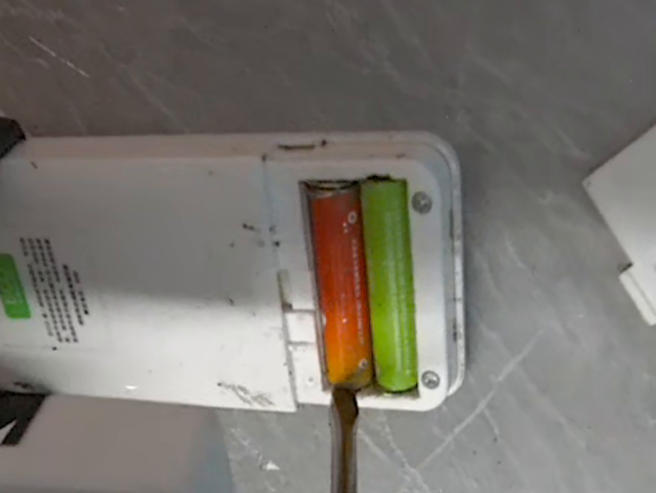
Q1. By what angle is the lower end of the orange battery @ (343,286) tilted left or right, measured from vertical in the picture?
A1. 4° right.

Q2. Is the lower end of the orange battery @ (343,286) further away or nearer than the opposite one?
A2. Further away.

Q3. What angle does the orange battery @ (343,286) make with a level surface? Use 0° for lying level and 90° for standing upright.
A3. 12°.

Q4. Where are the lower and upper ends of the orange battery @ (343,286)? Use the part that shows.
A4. (350,388) and (335,182)

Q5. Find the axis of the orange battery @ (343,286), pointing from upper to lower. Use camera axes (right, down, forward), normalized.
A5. (0.08, 0.97, 0.24)

